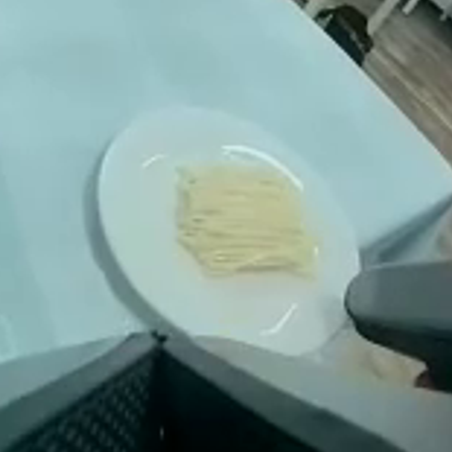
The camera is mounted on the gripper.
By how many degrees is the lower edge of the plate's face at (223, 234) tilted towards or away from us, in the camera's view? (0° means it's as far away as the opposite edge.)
towards by 32°
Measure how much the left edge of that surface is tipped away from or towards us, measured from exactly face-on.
towards by 30°
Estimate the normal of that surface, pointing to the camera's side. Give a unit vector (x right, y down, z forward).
x=0.44, y=-0.50, z=-0.75
